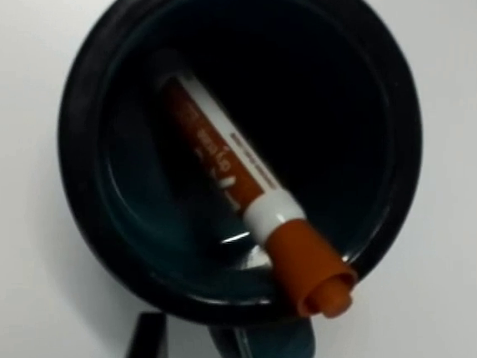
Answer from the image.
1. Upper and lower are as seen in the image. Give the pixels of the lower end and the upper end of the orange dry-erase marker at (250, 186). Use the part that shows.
(342, 313) and (154, 54)
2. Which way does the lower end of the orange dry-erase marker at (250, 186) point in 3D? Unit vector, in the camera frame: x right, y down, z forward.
x=0.46, y=0.63, z=-0.62
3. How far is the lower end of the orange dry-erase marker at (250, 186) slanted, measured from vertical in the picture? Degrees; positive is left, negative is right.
-36
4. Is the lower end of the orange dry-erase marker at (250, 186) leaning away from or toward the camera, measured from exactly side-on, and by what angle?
Toward the camera by 40 degrees
